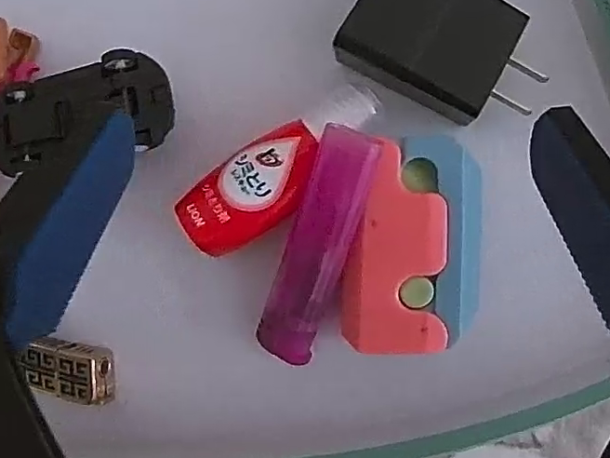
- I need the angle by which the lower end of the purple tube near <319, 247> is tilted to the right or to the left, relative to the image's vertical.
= 20° to the left
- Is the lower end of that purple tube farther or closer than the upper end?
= farther
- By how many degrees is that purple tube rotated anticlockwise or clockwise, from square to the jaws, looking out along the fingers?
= 20° clockwise
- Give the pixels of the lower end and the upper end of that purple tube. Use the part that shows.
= <275, 360> and <360, 131>
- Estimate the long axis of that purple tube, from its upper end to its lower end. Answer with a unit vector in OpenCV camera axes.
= x=-0.31, y=0.90, z=0.30
